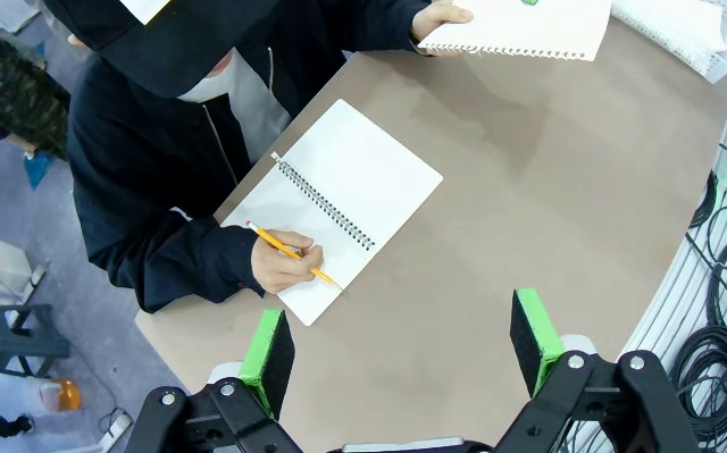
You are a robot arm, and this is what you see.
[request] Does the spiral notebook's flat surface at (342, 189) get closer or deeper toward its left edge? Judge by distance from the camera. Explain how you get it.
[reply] Normal (right, down, forward): [-0.18, -0.20, -0.96]
Result: Deeper
